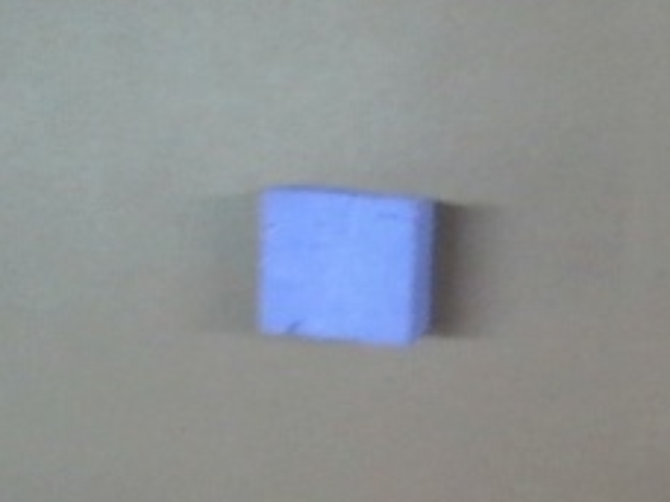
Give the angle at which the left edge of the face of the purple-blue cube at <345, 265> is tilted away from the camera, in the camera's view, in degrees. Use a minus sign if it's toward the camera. 6
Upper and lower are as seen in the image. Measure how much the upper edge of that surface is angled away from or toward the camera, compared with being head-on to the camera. Toward by 5 degrees.
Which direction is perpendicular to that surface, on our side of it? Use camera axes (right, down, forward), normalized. [-0.12, 0.07, -0.99]
